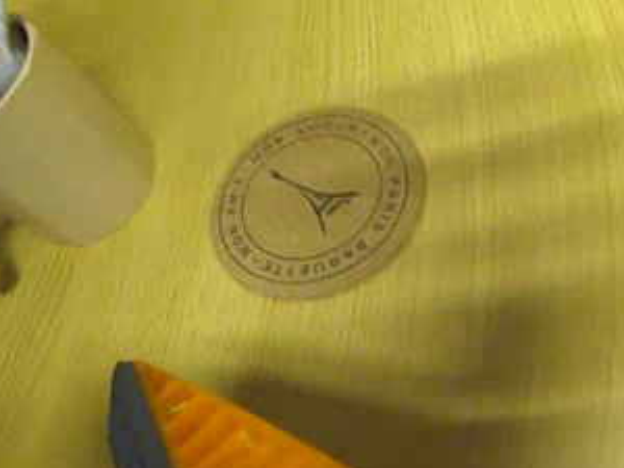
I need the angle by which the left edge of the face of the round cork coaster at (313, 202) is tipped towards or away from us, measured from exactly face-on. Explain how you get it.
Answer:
Normal (right, down, forward): [-0.36, -0.40, -0.85]
Result: 24° away from us
